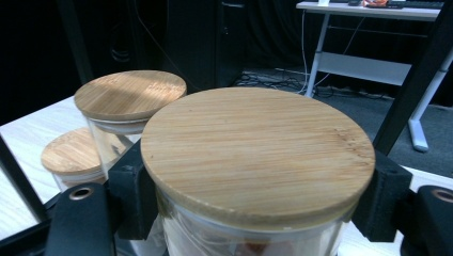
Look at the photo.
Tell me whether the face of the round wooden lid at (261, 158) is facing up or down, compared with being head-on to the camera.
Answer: up
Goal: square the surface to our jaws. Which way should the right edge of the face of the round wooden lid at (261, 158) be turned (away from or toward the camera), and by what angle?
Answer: turn it 1° toward the camera
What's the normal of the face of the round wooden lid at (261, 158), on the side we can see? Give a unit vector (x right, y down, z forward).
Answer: [0.02, -0.83, -0.55]
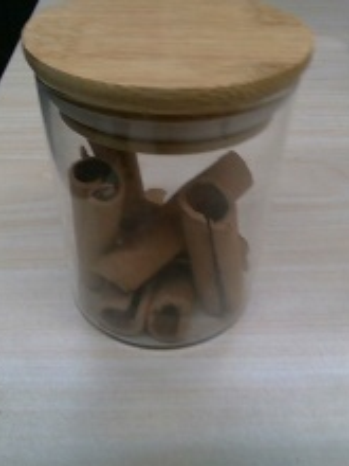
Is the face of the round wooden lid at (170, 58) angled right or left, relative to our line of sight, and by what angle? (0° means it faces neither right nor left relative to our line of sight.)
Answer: 3° right
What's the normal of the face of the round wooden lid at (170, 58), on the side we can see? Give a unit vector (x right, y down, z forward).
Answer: [0.02, -0.73, -0.68]
